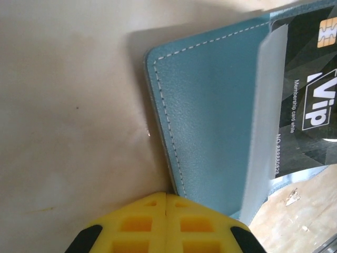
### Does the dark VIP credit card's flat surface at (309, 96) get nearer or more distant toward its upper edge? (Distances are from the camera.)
nearer

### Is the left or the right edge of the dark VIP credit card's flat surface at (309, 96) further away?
right

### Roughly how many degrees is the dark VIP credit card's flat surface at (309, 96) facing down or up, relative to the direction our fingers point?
1° up

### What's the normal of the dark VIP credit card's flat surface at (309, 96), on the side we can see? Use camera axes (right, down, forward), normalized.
[0.19, 0.41, -0.89]

